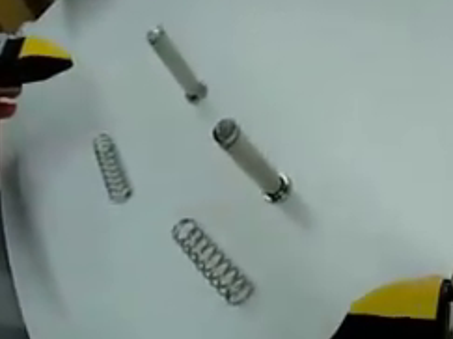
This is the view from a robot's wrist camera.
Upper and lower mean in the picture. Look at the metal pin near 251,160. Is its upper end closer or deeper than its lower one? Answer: Closer.
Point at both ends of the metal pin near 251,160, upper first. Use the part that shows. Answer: 217,123 and 286,196
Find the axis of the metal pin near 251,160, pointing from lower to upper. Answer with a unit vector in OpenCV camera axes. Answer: (-0.48, -0.42, -0.77)
